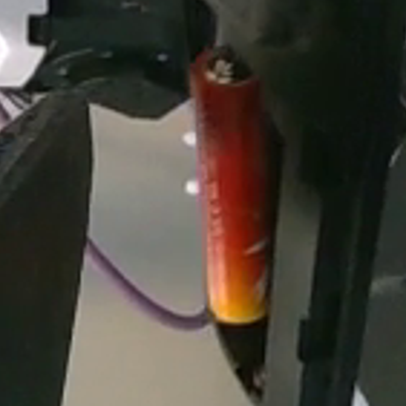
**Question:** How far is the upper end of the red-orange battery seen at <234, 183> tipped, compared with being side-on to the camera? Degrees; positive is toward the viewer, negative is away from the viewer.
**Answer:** 39

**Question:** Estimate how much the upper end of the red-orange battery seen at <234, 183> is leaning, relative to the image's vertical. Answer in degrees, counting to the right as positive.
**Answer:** -3

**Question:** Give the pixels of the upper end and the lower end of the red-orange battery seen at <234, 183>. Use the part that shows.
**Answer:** <227, 46> and <241, 324>

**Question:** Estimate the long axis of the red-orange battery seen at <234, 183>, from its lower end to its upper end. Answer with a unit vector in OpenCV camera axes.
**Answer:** [-0.06, -0.77, -0.64]

